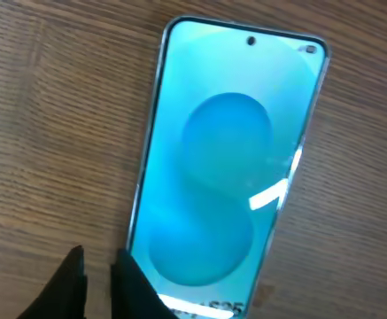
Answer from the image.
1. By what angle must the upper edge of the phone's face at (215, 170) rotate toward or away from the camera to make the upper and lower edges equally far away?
turn it away from the camera by 19°
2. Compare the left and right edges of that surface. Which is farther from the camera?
right
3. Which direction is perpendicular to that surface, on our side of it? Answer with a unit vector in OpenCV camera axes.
(0.35, 0.26, -0.90)
